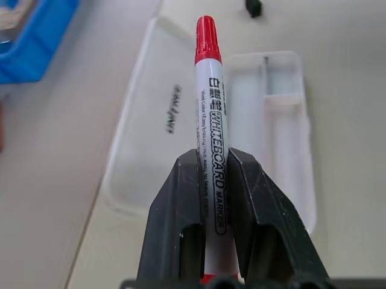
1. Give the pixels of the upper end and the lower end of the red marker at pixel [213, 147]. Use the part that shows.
[205, 16] and [221, 281]
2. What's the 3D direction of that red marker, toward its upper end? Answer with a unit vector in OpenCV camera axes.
x=-0.02, y=-0.92, z=0.39
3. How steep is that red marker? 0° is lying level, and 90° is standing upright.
4 degrees
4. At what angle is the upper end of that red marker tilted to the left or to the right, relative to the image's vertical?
4 degrees left
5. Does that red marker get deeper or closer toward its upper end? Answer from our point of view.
Deeper
